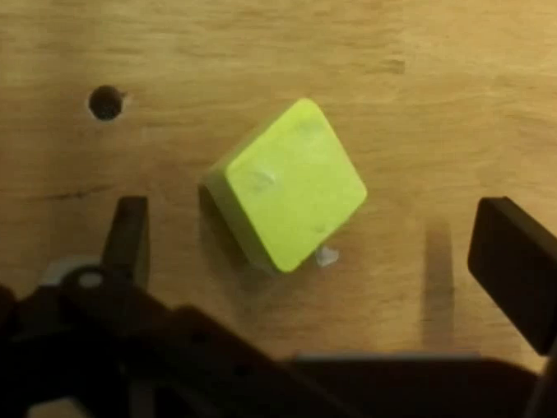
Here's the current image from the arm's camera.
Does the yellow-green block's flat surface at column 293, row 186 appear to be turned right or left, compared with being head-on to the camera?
right

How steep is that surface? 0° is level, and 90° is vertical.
5°

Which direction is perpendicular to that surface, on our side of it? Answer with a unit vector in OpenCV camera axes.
[0.33, 0.02, -0.94]

